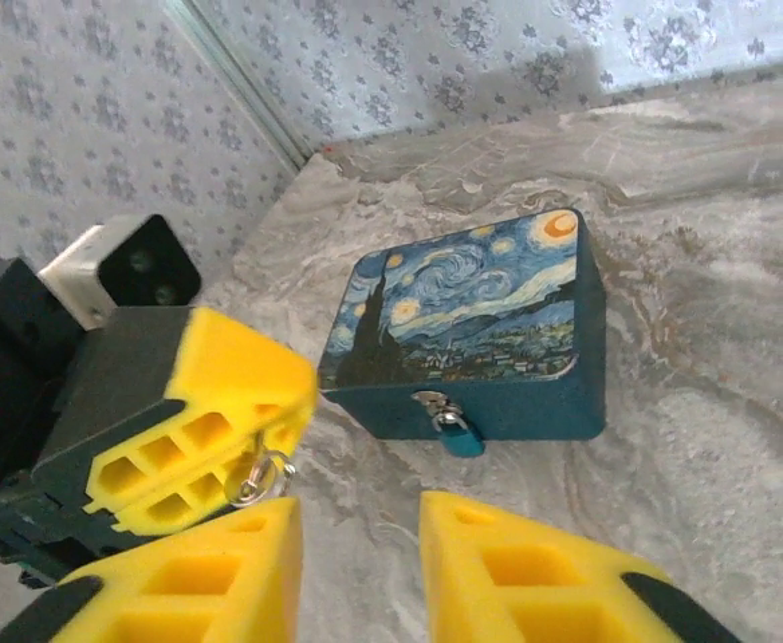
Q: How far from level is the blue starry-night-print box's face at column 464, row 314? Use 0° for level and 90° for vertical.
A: 1°.
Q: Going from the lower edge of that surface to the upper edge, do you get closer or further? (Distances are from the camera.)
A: Further.
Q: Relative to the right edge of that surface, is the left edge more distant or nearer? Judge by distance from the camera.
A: More distant.
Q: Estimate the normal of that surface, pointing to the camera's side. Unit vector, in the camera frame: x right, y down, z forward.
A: x=-0.48, y=-0.59, z=-0.65
